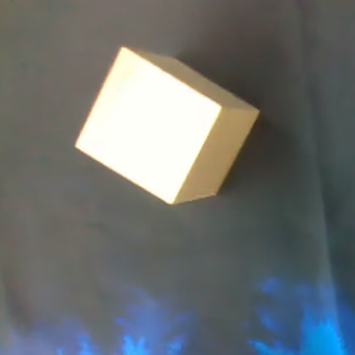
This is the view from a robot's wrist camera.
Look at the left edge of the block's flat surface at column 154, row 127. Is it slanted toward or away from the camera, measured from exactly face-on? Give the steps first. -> Normal (right, down, forward): [-0.41, 0.08, -0.91]
Result: away from the camera
